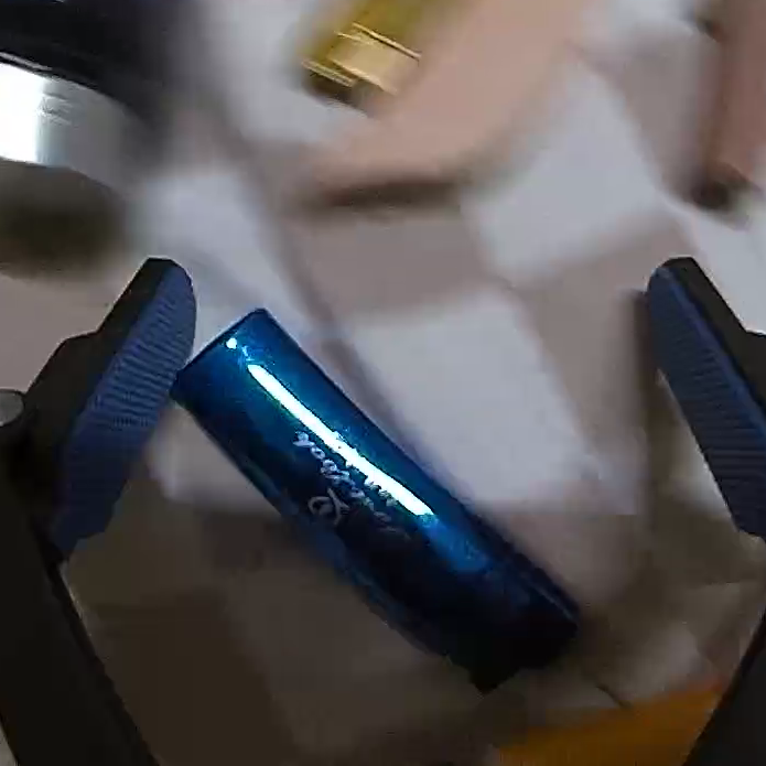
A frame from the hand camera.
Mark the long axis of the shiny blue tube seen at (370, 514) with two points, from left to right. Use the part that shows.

(215, 340) and (544, 668)

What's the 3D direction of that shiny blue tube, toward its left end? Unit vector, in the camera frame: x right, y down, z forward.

(-0.67, -0.74, 0.01)

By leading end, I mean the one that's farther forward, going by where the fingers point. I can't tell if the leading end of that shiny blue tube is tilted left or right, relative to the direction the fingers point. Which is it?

Left.

